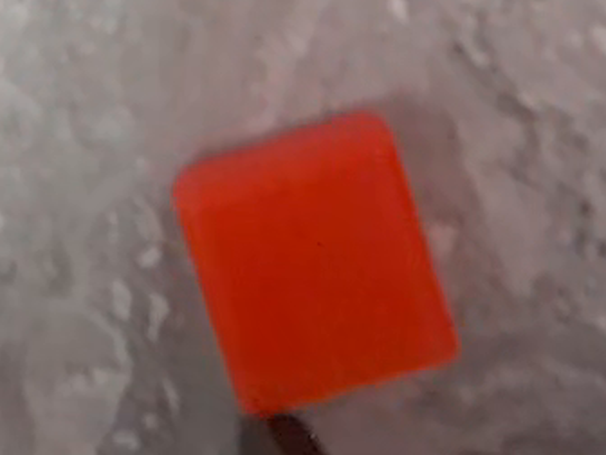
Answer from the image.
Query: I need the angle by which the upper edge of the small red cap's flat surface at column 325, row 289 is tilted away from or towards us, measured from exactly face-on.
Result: 21 deg towards us.
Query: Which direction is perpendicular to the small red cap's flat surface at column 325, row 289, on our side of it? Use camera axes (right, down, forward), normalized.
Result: (0.14, 0.31, -0.94)
